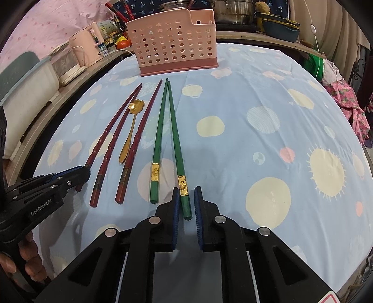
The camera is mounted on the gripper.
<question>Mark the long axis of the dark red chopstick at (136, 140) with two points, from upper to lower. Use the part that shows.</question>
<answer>(161, 79) and (118, 203)</answer>
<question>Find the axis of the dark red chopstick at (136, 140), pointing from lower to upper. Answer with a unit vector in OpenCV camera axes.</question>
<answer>(0.08, -0.82, 0.57)</answer>
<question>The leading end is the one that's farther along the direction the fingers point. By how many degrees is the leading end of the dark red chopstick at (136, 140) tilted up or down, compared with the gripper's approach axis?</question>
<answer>Up by 42°.</answer>
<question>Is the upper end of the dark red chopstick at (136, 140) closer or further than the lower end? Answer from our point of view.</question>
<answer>Further.</answer>
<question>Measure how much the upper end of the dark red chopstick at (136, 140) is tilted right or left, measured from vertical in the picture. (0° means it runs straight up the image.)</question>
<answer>Right by 19°.</answer>
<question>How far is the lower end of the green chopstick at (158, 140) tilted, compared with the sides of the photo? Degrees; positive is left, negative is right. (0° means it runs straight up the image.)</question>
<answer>6</answer>
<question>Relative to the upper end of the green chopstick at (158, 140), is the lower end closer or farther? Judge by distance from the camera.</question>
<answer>Closer.</answer>
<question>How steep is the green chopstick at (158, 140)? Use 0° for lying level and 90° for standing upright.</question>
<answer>1°.</answer>
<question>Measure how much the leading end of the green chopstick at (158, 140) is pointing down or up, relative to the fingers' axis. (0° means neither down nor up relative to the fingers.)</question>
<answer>Up by 40°.</answer>
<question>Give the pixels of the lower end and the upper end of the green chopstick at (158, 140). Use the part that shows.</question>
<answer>(153, 203) and (167, 78)</answer>
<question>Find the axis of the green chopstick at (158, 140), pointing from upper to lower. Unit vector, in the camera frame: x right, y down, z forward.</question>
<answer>(0.04, 0.80, -0.60)</answer>
